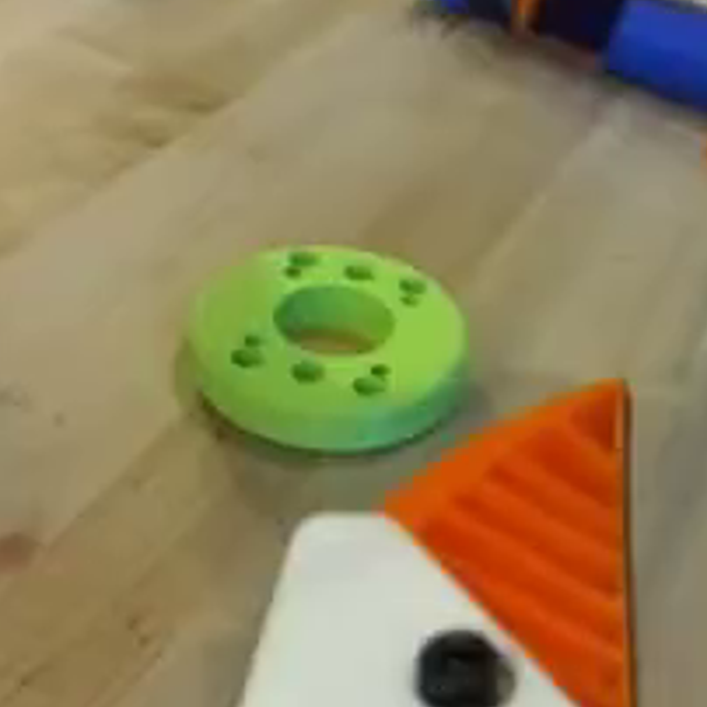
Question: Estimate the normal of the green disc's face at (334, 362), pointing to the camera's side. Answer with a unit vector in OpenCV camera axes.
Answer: x=0.08, y=-0.76, z=-0.64

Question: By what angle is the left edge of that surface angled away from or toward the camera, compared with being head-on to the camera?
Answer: 6 degrees toward.

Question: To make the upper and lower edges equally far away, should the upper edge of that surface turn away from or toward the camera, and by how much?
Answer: Turn it 50 degrees toward the camera.

